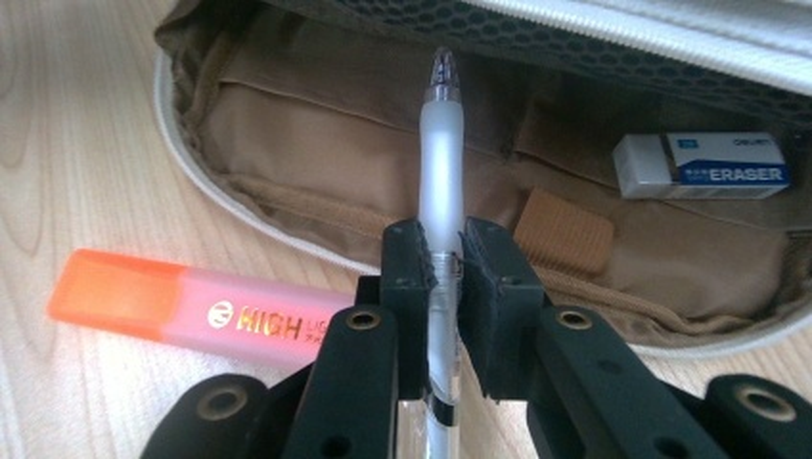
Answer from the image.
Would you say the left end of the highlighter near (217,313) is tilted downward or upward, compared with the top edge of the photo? Up.
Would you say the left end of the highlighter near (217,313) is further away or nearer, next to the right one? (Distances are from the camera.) Further away.
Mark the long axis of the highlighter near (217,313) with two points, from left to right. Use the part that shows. (57,283) and (345,337)
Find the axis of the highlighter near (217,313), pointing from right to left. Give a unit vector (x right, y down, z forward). x=-0.98, y=-0.14, z=0.14
